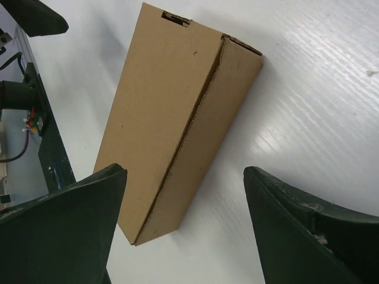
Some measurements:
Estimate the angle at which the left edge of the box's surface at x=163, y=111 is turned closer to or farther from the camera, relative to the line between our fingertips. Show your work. Normal (right, down, forward): x=-0.66, y=0.05, z=-0.75
Line between the fingertips: x=1.00, y=0.01, z=0.01
Result: 42° farther
